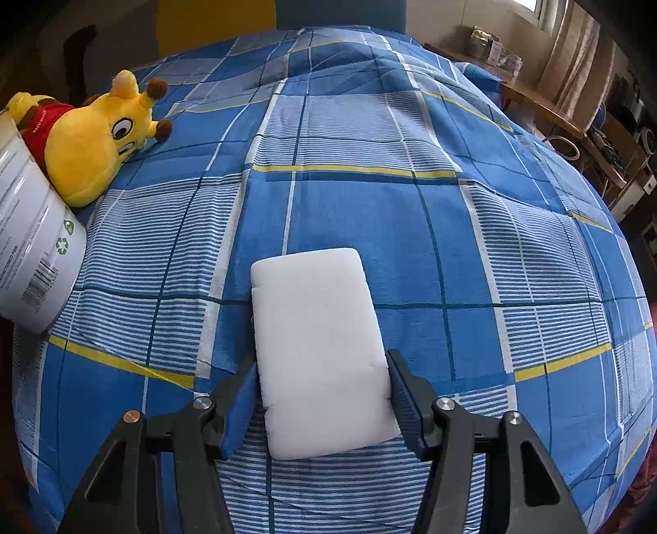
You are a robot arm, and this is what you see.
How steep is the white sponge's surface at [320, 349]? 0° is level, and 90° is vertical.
1°
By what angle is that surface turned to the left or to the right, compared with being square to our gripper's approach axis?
2° to the right
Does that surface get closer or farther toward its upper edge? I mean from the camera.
Farther
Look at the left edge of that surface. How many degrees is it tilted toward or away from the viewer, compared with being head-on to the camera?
1° toward the viewer
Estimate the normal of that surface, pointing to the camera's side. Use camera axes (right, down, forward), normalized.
x=0.05, y=-0.49, z=-0.87
